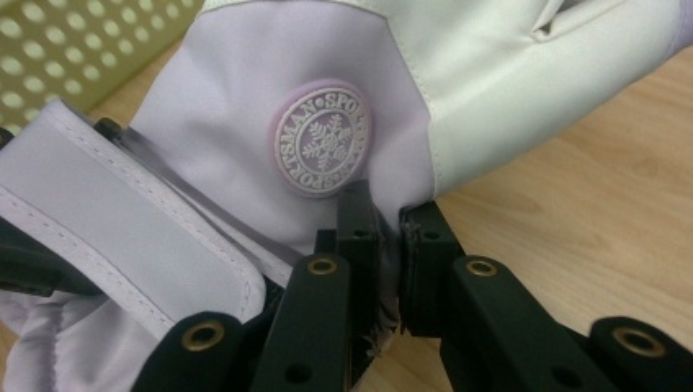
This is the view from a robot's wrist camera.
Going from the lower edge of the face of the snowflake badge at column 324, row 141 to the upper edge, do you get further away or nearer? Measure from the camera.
nearer

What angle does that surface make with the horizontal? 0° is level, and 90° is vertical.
59 degrees

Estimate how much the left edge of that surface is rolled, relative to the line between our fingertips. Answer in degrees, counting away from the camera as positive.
-14

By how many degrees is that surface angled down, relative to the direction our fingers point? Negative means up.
12

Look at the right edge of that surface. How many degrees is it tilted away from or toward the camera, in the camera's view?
away from the camera by 12 degrees

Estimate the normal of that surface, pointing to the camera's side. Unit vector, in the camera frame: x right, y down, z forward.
x=0.25, y=0.48, z=-0.84

